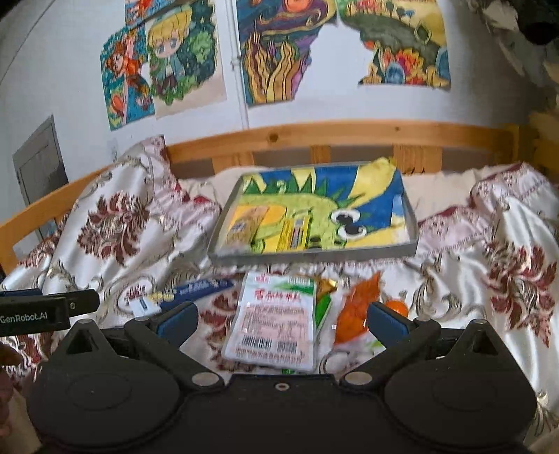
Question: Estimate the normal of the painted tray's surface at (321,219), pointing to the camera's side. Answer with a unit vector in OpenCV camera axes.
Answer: x=-0.22, y=-0.73, z=-0.65

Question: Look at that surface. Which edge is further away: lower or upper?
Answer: upper

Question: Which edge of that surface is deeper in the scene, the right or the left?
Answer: left

